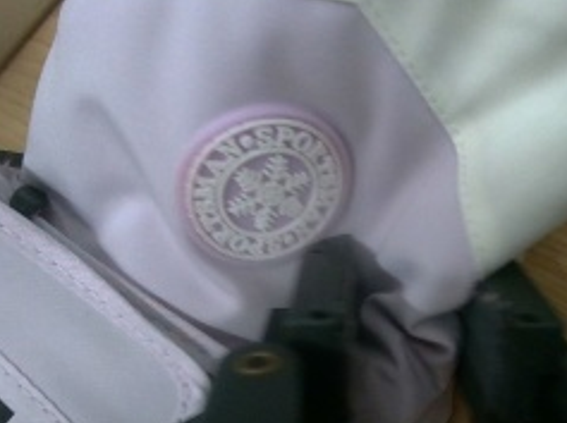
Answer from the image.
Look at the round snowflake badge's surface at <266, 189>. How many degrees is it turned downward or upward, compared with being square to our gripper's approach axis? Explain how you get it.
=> Normal (right, down, forward): (-0.13, 0.32, -0.94)
Fingers: (0.12, -0.22, 0.97)
Result: downward by 6 degrees
